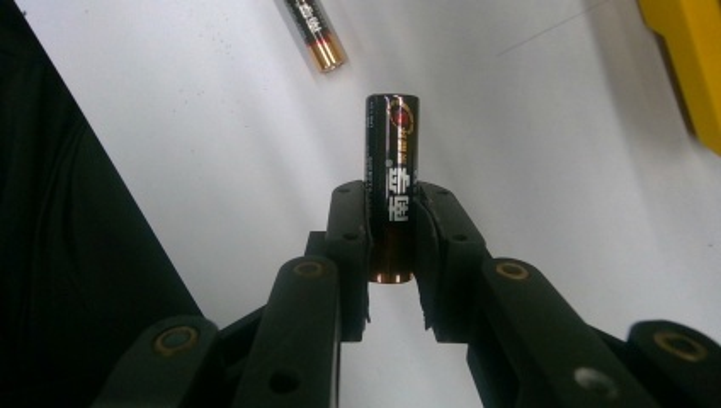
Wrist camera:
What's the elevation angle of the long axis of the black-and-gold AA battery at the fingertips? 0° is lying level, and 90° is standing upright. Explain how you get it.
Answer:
Ends: upper (389, 94); lower (395, 283)
Axis, lower to upper (right, down, forward): x=-0.04, y=-0.99, z=-0.13
Up: x=0.02, y=0.16, z=-0.99
Result: 2°
